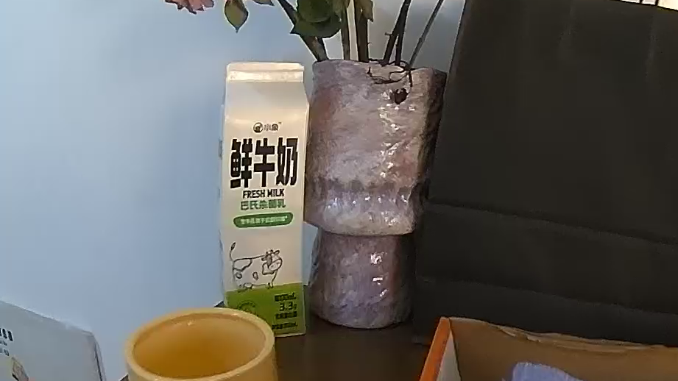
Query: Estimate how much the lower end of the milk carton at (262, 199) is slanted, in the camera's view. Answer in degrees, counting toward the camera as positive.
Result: -10
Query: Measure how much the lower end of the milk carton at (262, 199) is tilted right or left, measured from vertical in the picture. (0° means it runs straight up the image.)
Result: 1 deg left
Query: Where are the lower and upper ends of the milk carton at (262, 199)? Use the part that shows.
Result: (266, 336) and (272, 62)
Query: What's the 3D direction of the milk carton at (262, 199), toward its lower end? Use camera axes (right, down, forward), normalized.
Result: [-0.04, 0.99, 0.15]
